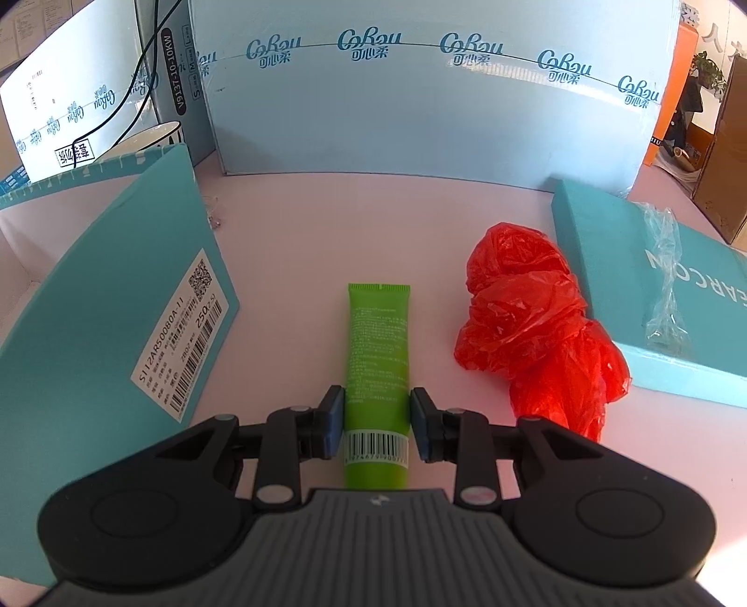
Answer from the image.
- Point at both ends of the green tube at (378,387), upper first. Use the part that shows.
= (381,284) and (375,490)
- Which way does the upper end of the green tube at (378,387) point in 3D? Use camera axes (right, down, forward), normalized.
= (0.04, -0.72, 0.69)
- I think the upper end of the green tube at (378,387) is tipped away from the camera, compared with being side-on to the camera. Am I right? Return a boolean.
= True
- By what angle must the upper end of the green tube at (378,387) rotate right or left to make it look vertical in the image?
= Turn it 2° left.
